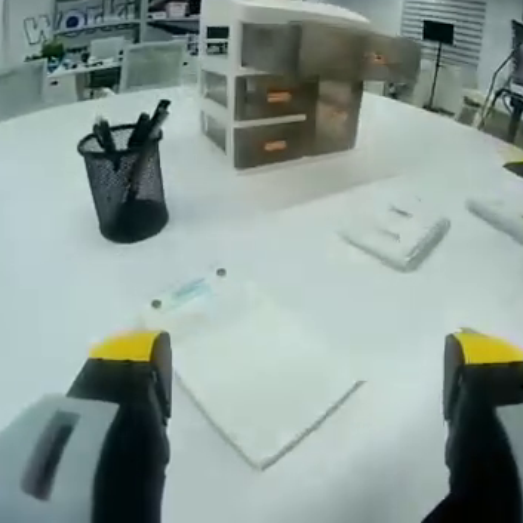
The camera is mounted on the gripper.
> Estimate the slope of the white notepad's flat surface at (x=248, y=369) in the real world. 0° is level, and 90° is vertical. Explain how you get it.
Normal (right, down, forward): (0.00, -0.74, -0.67)
Up: (0.00, -0.75, -0.66)
Result: 1°
